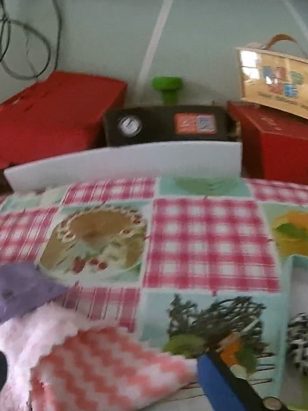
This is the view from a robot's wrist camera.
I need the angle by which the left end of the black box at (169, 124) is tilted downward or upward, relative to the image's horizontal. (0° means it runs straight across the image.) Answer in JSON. {"direction": "down", "degrees": 2}
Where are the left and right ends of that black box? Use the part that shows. (103, 130) and (236, 125)
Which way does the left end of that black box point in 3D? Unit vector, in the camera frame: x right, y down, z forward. x=-1.00, y=0.07, z=0.01
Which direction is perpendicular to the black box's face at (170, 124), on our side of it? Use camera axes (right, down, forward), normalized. x=0.01, y=0.27, z=-0.96
